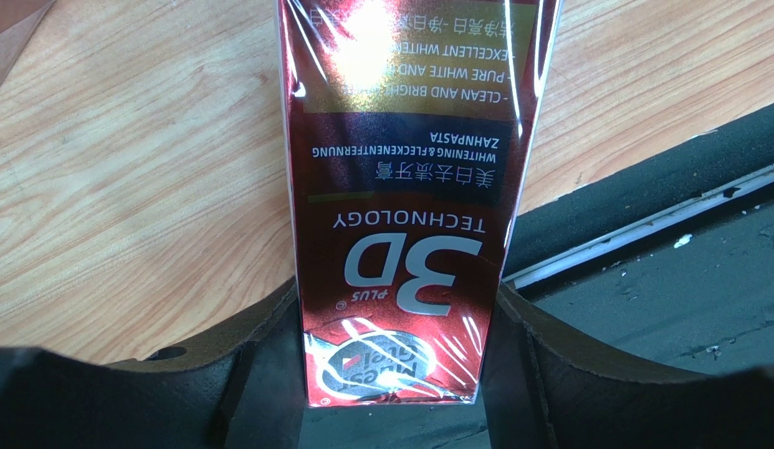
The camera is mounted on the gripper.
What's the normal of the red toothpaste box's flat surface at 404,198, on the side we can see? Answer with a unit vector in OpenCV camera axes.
x=0.01, y=0.42, z=-0.91

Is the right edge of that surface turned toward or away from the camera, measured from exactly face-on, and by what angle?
3° away

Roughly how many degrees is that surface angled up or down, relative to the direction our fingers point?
25° up

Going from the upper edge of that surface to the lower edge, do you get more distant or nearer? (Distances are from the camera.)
more distant

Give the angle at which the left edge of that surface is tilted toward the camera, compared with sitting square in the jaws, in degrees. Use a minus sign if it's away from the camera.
2

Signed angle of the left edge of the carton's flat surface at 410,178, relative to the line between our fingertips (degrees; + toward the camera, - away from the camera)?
2

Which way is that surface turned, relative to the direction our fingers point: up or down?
up

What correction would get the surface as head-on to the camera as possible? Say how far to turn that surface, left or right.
turn it 4° left

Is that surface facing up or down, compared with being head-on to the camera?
down

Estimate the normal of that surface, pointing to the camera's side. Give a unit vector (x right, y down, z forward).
x=0.01, y=0.42, z=-0.91

